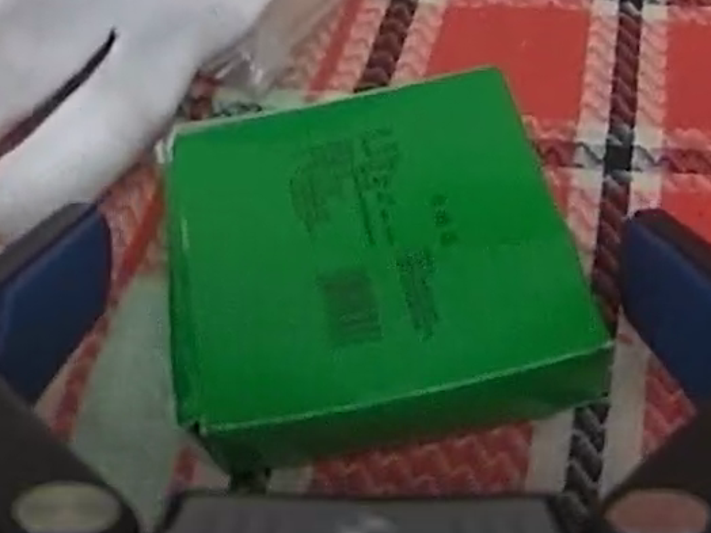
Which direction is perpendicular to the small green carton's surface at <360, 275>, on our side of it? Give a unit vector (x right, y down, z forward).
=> [-0.11, -0.54, -0.84]
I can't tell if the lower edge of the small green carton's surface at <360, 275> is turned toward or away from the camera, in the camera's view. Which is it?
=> Toward
